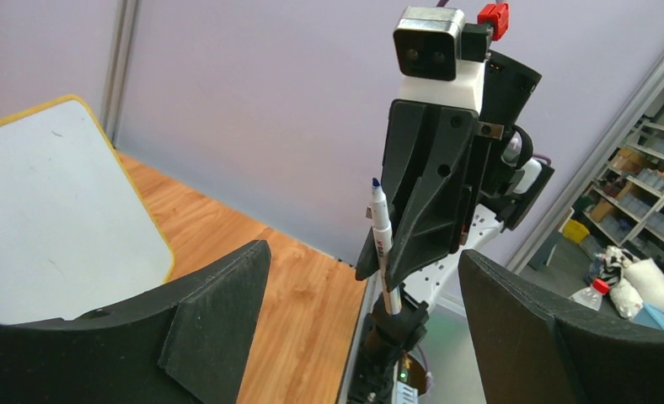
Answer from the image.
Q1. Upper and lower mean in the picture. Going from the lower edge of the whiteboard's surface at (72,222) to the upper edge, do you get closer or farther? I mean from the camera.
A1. farther

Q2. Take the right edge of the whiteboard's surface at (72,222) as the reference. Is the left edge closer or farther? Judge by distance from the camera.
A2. closer

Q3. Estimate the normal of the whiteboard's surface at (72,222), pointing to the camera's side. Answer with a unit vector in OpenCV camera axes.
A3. x=0.97, y=-0.24, z=-0.06

